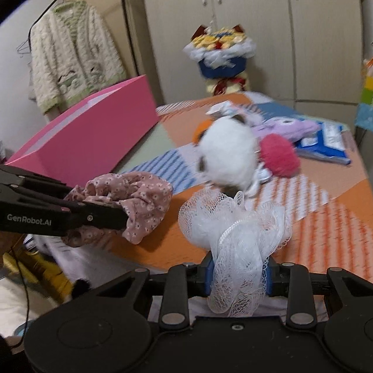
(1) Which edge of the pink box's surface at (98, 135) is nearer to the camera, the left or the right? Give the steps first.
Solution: Normal (right, down, forward): [0.90, 0.02, -0.44]
Result: The left edge.
